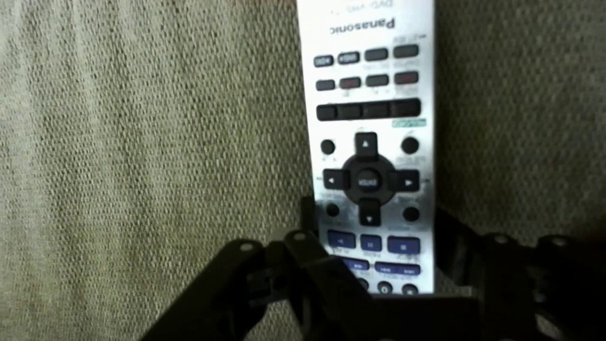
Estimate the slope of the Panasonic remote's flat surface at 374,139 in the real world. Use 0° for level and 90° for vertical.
7°
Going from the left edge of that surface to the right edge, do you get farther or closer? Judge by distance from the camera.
closer
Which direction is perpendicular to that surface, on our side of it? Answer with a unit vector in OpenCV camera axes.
(-0.37, 0.21, -0.91)
